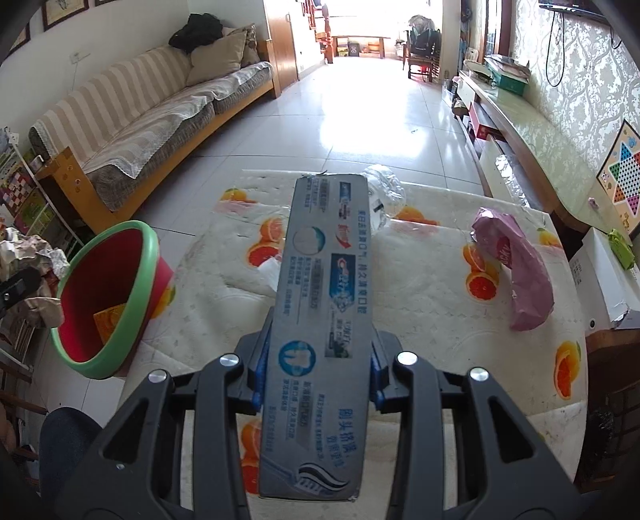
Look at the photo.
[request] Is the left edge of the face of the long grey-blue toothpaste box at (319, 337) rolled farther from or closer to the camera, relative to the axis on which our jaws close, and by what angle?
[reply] 1° farther from the camera
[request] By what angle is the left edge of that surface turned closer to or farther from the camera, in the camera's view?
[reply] 0°
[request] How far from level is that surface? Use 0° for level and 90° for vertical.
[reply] 11°
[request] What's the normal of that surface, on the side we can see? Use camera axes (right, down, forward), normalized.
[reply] x=0.00, y=-0.42, z=-0.91
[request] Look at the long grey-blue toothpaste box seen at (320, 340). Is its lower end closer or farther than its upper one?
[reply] closer
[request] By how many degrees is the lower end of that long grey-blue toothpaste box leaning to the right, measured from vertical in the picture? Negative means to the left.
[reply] -5
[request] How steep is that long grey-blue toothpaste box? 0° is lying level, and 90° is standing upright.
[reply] 10°
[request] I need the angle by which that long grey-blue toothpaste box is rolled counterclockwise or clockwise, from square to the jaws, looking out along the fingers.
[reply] 6° clockwise
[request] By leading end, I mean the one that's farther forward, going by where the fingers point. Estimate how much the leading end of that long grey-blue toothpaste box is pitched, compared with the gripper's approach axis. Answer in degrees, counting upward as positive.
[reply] 48
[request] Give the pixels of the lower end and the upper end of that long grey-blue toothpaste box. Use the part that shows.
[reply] (305, 502) and (332, 172)
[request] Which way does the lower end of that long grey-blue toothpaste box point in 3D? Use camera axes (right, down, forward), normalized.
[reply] x=-0.08, y=0.90, z=-0.42
